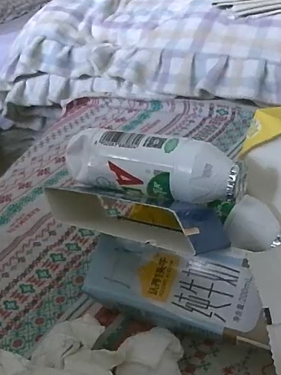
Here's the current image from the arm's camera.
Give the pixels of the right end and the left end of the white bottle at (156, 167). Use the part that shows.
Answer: (245, 187) and (65, 153)
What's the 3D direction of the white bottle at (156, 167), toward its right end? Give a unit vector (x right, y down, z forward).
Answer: (0.88, 0.19, -0.45)
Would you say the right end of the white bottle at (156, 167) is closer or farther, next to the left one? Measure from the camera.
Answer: closer
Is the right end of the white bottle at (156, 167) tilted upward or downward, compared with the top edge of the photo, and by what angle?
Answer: down by 11°
